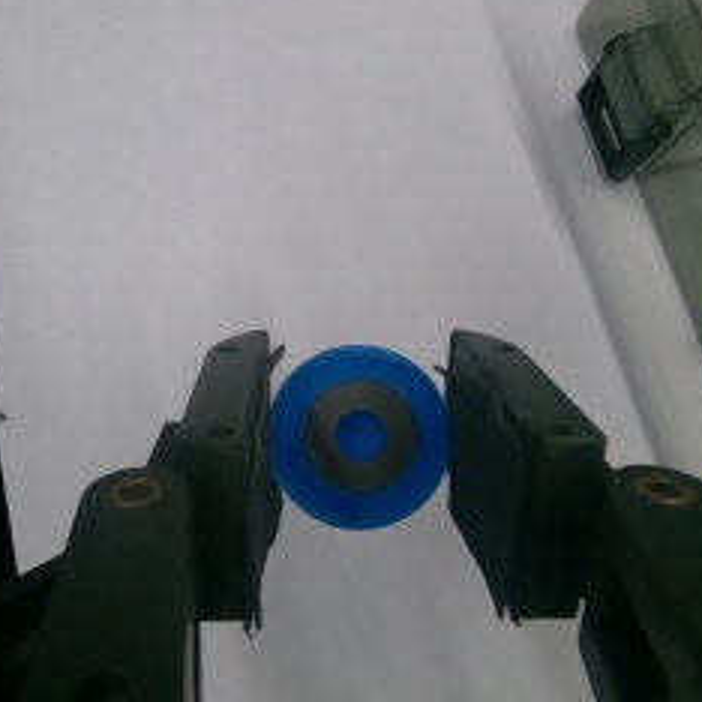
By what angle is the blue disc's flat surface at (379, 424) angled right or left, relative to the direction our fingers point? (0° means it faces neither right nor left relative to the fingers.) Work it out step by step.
Normal (right, down, forward): x=0.11, y=-0.05, z=-0.99
Fingers: x=-0.08, y=-0.32, z=0.94
Result: right by 2°

